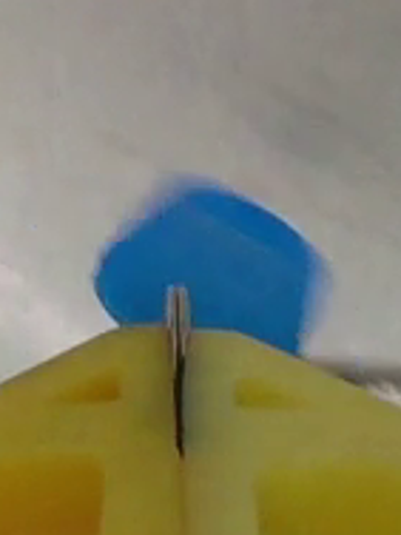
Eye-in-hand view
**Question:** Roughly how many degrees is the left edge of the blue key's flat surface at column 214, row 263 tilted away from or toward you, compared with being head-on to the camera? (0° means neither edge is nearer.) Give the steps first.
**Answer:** Normal (right, down, forward): (-0.13, 0.30, -0.95)
Result: 7° away from me

